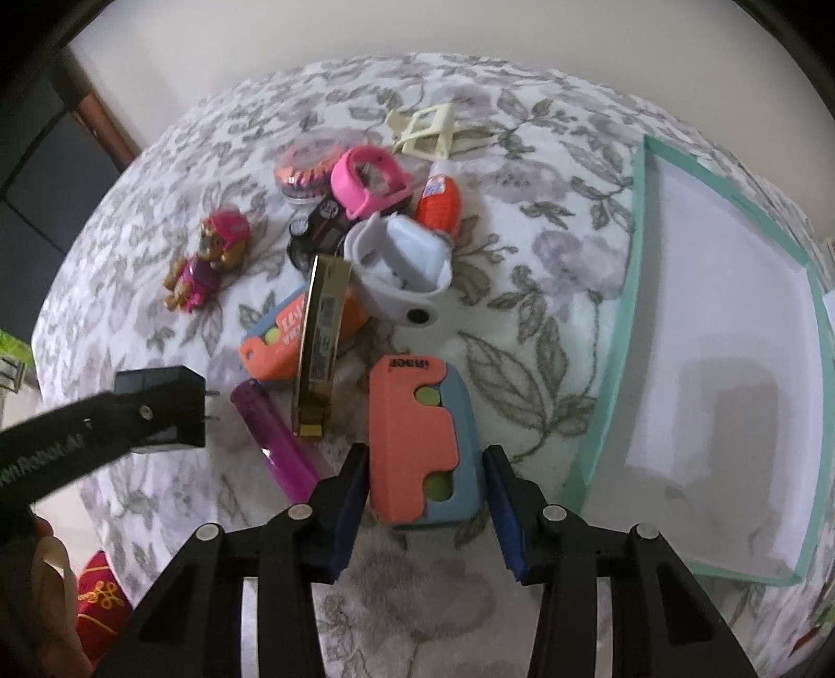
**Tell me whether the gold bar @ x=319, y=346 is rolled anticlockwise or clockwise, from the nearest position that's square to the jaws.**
Clockwise

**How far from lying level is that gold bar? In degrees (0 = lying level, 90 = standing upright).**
26°

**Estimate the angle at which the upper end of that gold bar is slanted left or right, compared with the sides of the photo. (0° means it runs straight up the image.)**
9° right

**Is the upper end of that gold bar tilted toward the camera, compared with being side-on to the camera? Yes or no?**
Yes

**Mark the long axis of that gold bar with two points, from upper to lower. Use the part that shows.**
x=336, y=255 and x=307, y=438

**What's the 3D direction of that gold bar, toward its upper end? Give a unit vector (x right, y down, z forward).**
x=0.21, y=-0.97, z=-0.09

